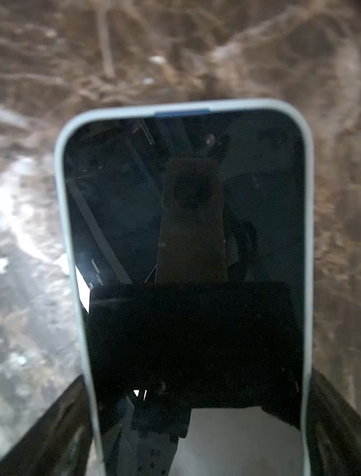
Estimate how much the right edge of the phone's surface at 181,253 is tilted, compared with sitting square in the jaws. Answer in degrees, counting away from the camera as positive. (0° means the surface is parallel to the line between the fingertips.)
1
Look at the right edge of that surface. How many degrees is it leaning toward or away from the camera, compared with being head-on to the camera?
2 deg toward
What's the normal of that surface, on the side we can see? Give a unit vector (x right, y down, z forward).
x=-0.04, y=0.07, z=-1.00
